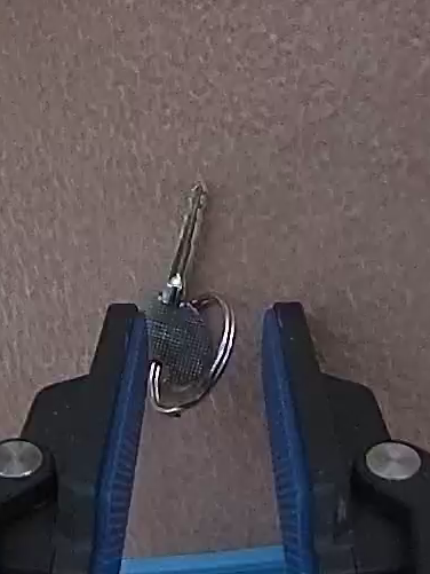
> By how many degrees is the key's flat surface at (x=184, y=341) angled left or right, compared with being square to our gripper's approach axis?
left by 23 degrees
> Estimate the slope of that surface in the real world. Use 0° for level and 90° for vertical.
10 degrees
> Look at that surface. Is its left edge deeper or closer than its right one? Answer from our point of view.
deeper
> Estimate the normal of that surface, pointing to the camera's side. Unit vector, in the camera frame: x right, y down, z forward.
(-0.34, 0.02, -0.94)
